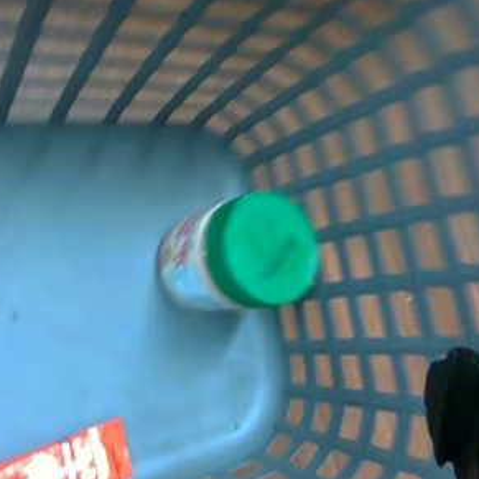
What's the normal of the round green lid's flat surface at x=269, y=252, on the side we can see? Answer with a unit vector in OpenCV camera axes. (0.47, -0.20, -0.86)
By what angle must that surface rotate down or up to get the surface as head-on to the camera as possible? turn it down by 12°
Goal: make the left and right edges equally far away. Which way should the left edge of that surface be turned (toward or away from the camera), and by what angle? turn it away from the camera by 31°
